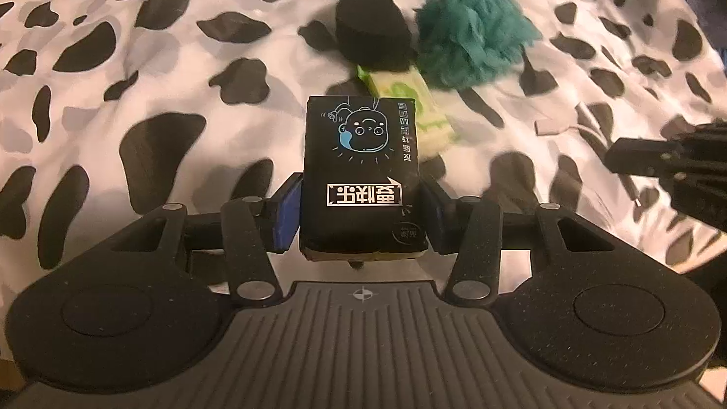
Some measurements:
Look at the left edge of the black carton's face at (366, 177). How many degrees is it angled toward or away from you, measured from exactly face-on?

Toward by 3°.

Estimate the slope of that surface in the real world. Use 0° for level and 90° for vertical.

10°.

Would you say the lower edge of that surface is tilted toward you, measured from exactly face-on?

Yes.

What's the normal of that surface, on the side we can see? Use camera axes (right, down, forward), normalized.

[0.04, -0.27, -0.96]

